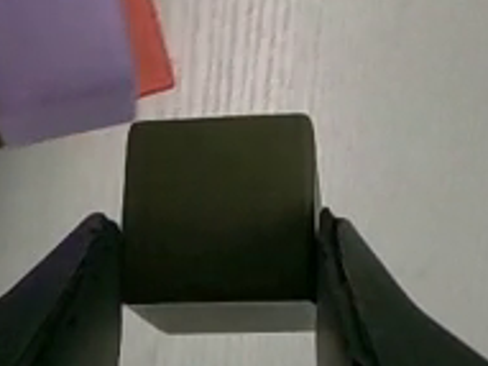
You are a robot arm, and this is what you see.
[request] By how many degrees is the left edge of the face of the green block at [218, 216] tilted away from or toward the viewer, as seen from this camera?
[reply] 2 degrees away
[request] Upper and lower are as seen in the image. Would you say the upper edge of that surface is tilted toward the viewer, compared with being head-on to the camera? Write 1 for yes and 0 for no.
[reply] 0
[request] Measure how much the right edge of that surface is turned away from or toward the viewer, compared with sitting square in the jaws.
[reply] 0 degrees
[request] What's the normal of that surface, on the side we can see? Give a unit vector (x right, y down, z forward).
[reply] (-0.01, -0.37, -0.93)
